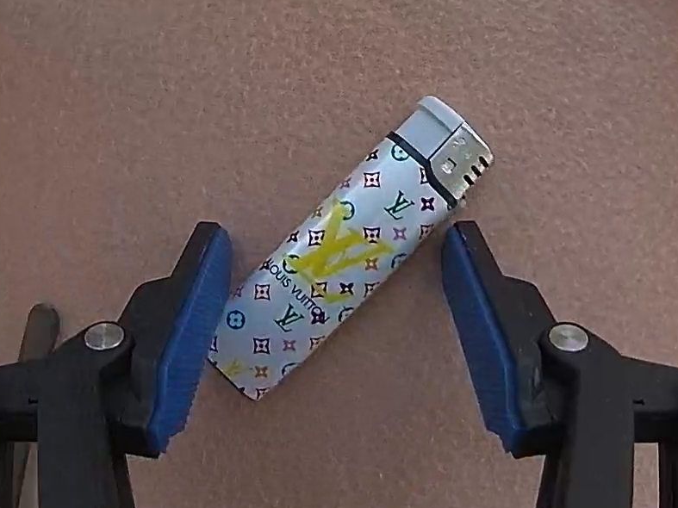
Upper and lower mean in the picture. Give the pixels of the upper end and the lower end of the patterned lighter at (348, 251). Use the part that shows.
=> (466, 121) and (224, 375)
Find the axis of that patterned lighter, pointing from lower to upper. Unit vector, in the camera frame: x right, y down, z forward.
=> (0.68, -0.73, -0.03)
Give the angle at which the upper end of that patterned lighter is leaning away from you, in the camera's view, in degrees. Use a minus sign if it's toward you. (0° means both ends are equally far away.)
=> -1
